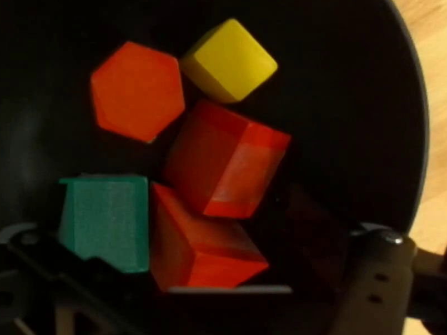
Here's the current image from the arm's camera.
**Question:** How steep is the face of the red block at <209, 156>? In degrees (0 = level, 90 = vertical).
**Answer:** 72°

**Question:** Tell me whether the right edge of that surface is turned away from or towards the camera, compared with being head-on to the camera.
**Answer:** Towards

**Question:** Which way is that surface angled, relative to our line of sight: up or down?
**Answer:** Up

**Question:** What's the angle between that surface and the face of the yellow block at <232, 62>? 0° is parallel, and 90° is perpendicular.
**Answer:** 71°

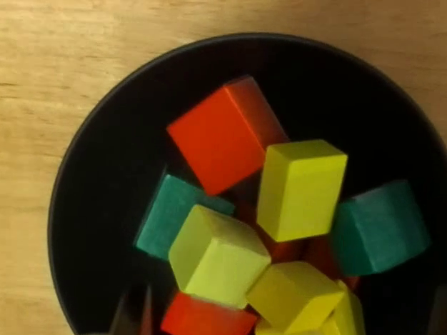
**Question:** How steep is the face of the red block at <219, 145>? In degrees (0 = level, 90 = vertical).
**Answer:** 20°

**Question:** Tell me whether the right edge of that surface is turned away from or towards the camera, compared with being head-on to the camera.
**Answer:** Towards

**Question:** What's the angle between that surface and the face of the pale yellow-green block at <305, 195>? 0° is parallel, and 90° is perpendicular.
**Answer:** 41°

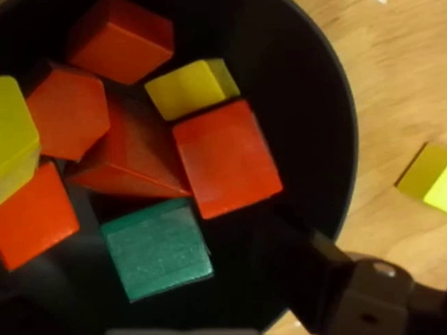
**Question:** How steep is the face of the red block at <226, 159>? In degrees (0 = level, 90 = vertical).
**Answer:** 28°

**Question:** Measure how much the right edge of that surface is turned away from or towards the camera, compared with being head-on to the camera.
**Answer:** 6° away

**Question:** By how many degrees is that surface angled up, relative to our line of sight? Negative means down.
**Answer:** -3

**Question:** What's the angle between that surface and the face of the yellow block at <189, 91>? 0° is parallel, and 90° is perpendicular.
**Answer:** 35°

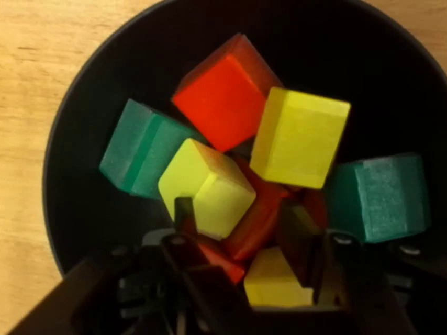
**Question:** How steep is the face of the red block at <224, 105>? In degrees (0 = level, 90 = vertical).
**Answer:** 25°

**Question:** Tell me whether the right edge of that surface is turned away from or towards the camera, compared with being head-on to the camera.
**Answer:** Towards

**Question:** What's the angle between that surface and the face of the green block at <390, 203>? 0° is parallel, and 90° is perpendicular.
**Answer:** 41°

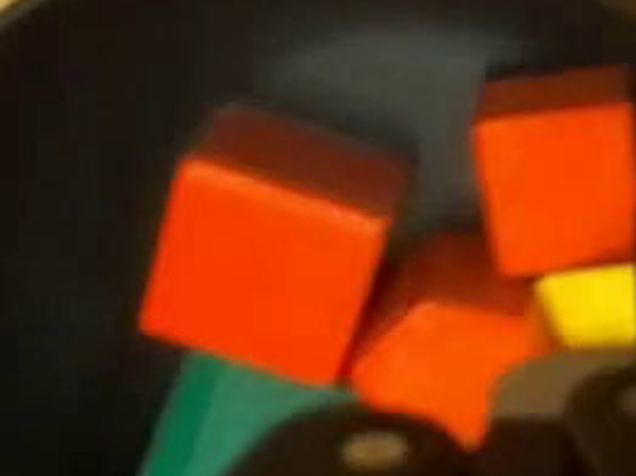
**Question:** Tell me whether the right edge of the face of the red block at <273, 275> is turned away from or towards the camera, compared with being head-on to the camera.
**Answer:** Towards

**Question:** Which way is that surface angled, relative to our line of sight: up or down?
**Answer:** Down

